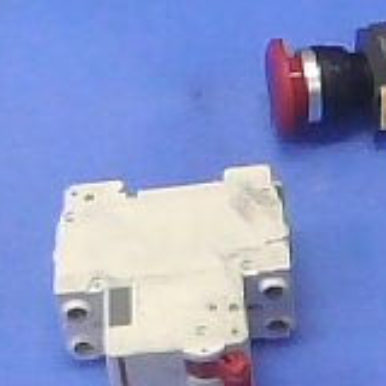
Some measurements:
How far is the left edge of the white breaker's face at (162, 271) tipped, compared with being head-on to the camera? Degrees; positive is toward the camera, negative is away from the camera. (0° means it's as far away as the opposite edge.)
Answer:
-6
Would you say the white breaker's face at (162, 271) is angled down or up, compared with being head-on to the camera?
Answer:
Up.
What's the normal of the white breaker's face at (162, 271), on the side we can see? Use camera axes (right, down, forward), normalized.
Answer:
x=-0.07, y=-0.63, z=-0.77
